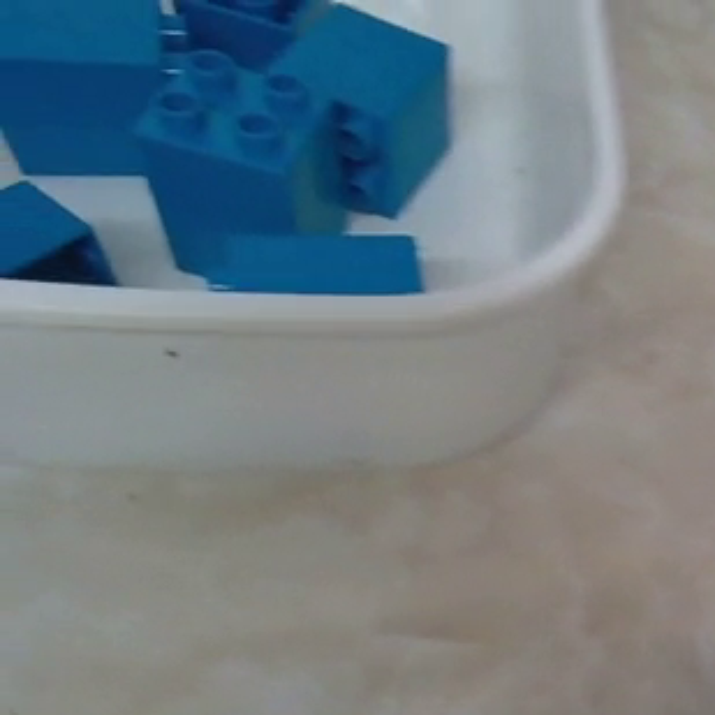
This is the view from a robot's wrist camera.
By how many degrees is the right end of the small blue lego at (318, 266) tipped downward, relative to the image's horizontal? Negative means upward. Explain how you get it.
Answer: Ends: right (420, 269); left (207, 262)
Result: 2
